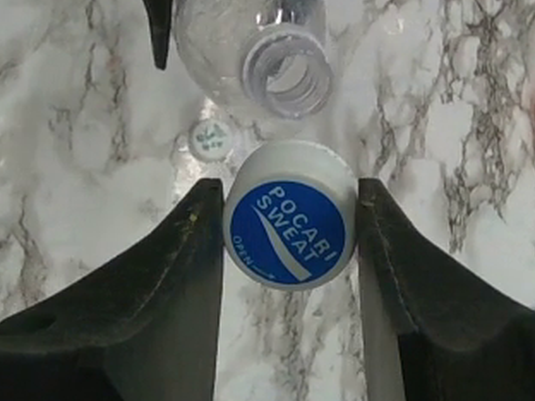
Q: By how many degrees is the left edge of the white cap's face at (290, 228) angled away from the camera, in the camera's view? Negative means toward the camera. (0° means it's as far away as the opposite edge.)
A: 6
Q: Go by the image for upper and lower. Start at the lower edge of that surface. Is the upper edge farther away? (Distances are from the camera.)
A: No.
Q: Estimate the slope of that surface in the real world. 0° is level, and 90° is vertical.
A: 35°.
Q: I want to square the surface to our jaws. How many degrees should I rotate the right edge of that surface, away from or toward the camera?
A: Turn it 4° away from the camera.
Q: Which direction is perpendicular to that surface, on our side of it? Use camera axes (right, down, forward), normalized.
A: x=-0.13, y=0.39, z=-0.91
